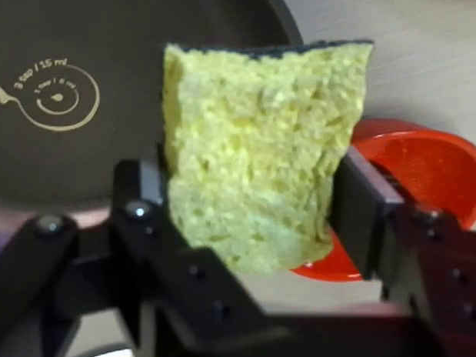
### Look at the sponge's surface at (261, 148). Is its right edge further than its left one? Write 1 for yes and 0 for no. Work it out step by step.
Normal (right, down, forward): (0.23, 0.44, -0.87)
Result: 1

